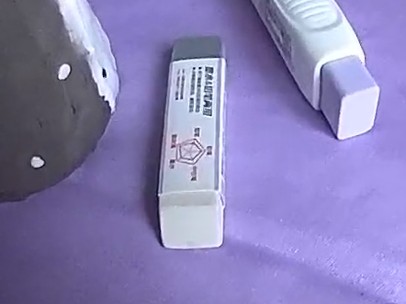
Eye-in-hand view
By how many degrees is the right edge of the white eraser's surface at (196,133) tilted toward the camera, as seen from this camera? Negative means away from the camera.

14

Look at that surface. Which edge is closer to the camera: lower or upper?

lower

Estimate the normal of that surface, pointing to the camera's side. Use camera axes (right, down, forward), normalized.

x=-0.18, y=-0.53, z=-0.83

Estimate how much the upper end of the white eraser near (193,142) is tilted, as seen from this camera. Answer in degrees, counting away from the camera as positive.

33

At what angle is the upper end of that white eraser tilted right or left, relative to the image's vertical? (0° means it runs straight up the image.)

right by 1°

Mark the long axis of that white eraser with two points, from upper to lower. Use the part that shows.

(197,36) and (192,248)

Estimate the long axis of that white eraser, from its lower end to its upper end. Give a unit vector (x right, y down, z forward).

x=0.01, y=-0.86, z=0.51

